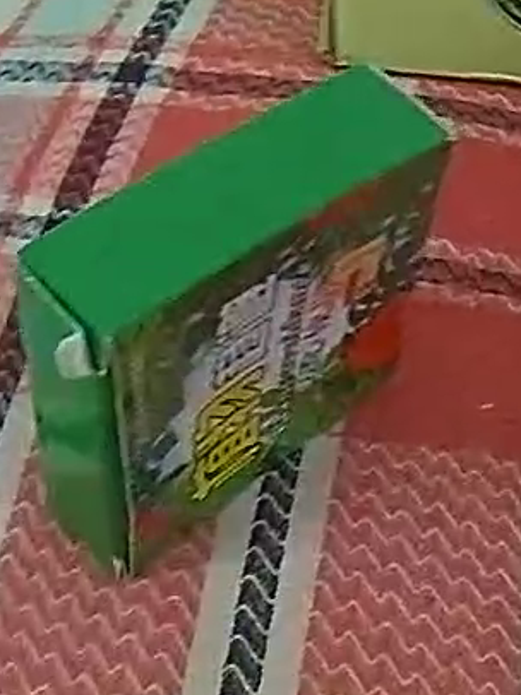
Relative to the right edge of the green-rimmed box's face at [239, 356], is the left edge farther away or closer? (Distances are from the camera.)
Closer
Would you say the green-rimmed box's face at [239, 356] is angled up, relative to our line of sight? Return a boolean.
False
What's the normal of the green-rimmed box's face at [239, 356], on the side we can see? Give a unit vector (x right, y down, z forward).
[0.68, 0.58, -0.46]
